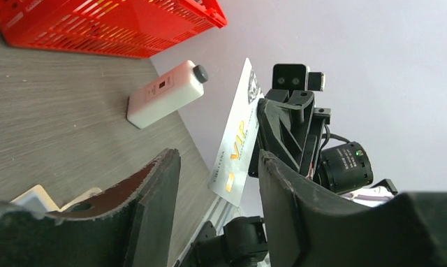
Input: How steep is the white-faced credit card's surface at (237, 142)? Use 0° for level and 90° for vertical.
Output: 31°.
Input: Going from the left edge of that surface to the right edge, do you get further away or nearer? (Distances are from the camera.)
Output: Further away.
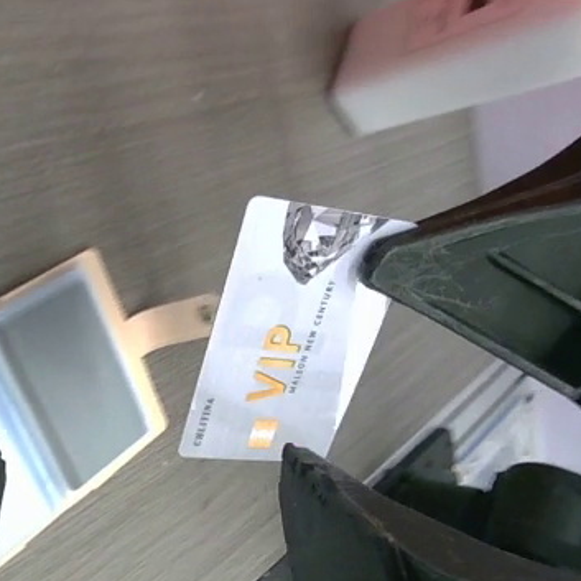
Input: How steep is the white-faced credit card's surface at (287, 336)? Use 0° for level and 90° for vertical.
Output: 40°.
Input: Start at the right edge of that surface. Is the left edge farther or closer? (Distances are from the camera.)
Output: Closer.
